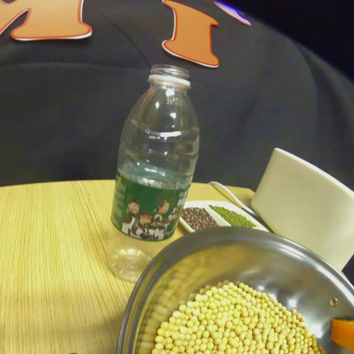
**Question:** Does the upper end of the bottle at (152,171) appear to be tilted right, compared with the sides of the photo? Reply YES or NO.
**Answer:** YES

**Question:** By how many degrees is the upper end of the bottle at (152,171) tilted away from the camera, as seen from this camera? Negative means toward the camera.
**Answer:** -13

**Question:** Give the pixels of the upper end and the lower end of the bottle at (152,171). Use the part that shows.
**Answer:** (169,65) and (125,279)

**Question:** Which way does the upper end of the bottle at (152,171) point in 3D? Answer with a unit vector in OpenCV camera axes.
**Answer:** (0.24, -0.96, -0.17)

